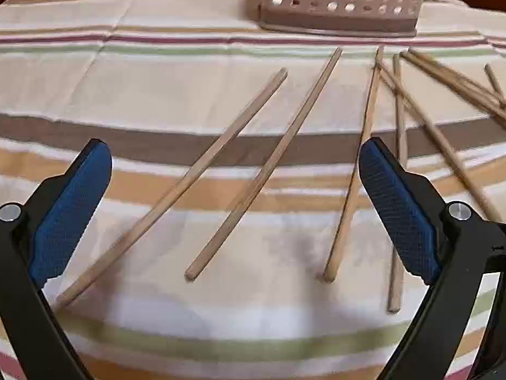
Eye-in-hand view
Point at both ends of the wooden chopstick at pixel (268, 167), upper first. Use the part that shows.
(341, 47) and (187, 280)
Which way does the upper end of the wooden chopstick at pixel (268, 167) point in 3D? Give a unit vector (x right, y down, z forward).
x=0.48, y=-0.73, z=0.49
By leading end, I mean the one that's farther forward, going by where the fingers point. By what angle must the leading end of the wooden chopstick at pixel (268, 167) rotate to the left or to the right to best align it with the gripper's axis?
turn it 33 degrees left
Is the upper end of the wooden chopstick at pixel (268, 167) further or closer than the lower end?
further
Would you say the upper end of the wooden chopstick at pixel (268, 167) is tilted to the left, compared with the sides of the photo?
no
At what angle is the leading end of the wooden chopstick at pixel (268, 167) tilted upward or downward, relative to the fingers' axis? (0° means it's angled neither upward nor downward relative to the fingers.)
19 degrees up
